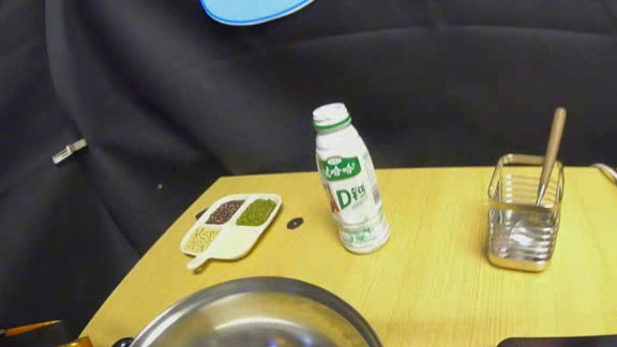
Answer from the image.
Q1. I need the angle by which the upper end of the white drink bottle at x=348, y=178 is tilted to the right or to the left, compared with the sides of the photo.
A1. 17 degrees left.

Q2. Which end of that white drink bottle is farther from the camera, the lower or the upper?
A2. Lower.

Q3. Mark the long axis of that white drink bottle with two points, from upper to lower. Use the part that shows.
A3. x=327, y=104 and x=370, y=252

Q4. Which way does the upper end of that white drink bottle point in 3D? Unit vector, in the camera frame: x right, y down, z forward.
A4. (-0.28, -0.90, -0.33)

